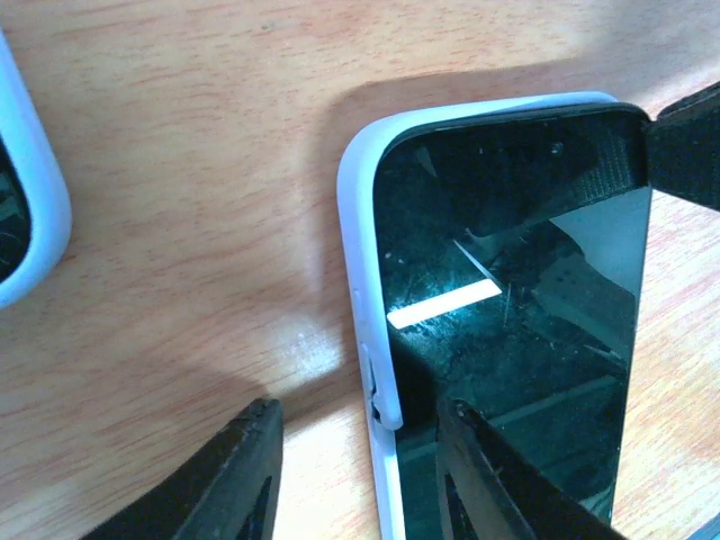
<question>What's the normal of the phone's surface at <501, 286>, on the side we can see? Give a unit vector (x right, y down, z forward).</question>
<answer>x=0.37, y=0.29, z=-0.88</answer>
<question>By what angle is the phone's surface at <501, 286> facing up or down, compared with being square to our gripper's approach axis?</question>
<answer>9° up.</answer>
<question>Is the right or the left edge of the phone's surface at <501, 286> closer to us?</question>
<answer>The left edge.</answer>
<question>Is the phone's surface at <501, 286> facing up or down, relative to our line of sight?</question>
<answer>Down.</answer>
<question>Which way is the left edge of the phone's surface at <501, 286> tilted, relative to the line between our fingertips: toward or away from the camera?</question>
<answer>Toward the camera.</answer>
